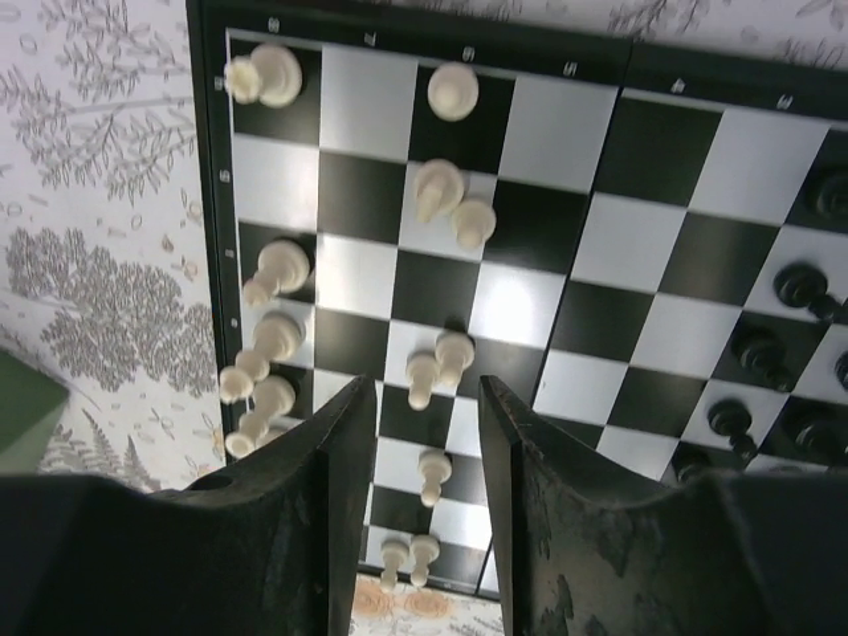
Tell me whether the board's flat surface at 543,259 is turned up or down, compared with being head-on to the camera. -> Down
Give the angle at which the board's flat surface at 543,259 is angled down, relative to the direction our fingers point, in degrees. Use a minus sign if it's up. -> -21
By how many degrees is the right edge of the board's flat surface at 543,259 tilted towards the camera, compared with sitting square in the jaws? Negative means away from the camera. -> 8
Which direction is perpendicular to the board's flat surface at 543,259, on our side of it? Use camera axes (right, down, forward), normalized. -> (-0.15, 0.47, -0.87)
